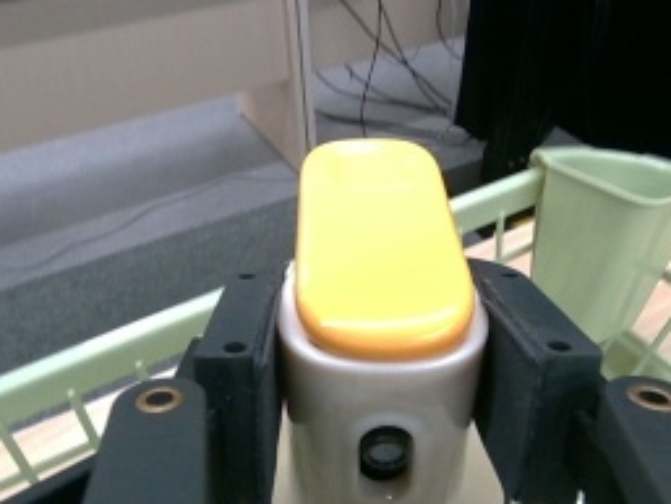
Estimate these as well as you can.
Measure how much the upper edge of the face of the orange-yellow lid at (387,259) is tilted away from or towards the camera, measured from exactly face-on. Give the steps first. Normal (right, down, forward): x=0.00, y=-0.76, z=-0.65
Result: 49 deg away.
